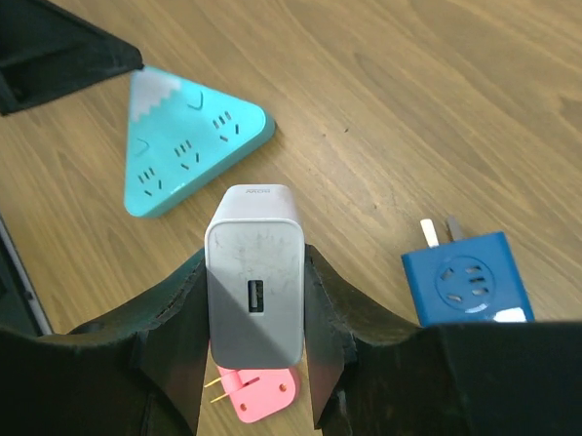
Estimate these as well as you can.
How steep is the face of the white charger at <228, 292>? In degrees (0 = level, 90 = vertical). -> 27°
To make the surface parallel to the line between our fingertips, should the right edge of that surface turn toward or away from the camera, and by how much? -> 0°
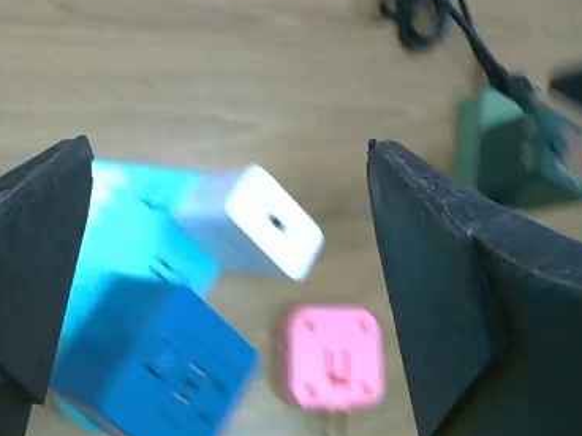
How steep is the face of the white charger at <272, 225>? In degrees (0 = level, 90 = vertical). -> 11°
